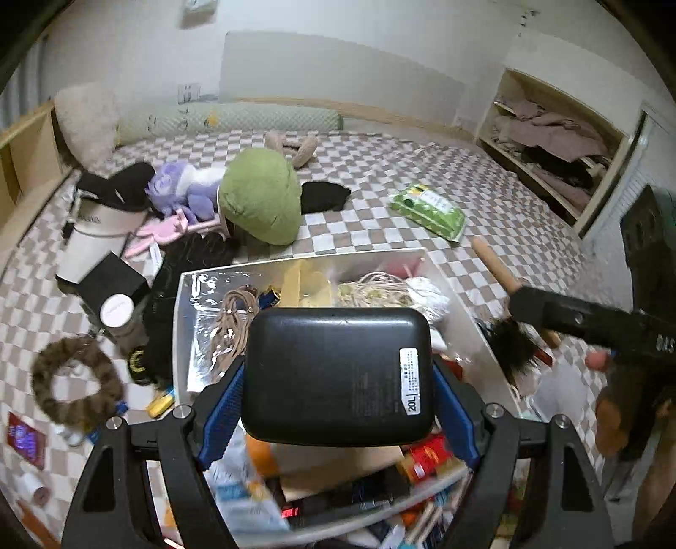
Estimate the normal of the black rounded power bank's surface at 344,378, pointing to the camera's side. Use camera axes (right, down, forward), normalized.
x=-0.06, y=-0.50, z=-0.86

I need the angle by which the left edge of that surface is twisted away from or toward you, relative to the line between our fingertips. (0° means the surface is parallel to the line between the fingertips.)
5 degrees away from me

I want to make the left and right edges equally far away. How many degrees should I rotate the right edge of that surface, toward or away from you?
turn it 2 degrees away from me

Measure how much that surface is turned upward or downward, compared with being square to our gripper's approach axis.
42 degrees upward

